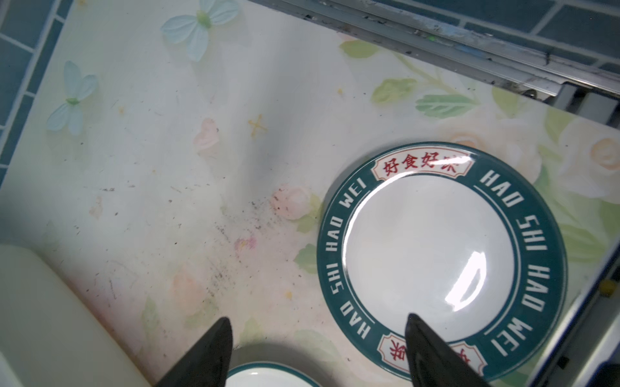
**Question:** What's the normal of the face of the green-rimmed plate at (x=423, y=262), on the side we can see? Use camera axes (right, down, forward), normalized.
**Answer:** [-0.27, -0.10, -0.96]

